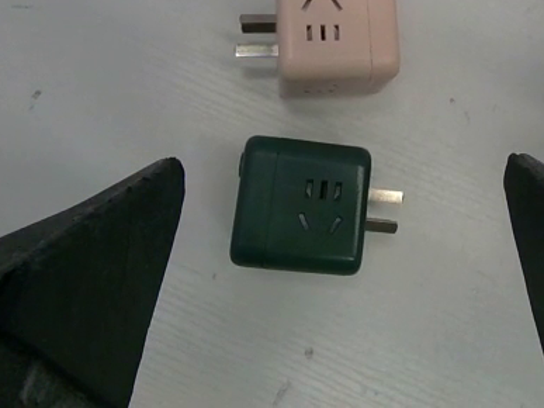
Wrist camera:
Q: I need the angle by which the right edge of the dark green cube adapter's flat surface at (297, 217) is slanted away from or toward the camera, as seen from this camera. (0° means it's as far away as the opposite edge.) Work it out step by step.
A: Normal (right, down, forward): (0.01, 0.00, -1.00)
Result: 3° away from the camera
